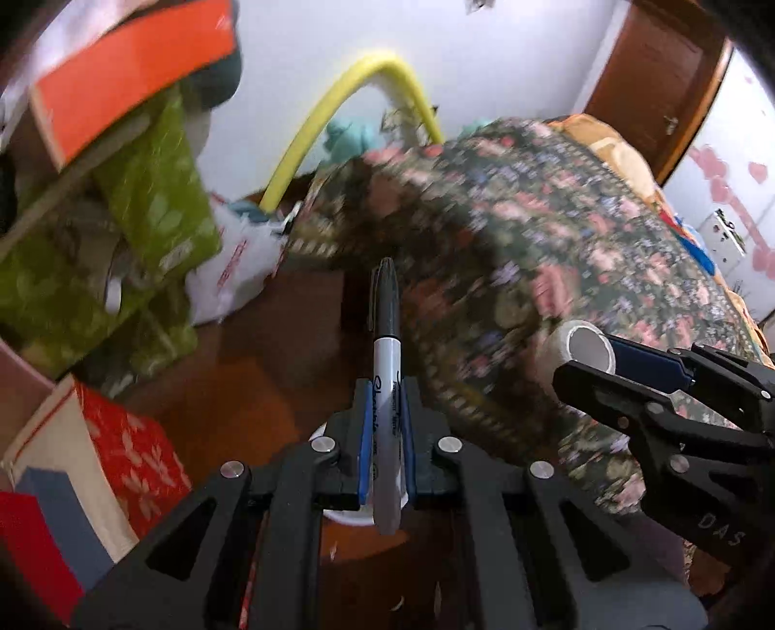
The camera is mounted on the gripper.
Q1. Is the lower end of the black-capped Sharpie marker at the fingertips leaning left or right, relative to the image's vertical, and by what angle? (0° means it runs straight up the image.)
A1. 1° right

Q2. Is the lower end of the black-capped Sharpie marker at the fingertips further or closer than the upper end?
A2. Closer

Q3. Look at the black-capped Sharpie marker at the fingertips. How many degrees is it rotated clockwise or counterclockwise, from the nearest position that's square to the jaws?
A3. 1° counterclockwise

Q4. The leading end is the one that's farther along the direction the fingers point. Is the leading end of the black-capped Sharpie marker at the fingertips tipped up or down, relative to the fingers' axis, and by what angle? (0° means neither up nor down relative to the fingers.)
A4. 46° up

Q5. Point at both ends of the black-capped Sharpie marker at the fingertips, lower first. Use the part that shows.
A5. [390, 535] and [385, 258]

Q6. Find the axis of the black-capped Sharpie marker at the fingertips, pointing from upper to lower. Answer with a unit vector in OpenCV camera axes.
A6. (0.02, 0.88, -0.47)

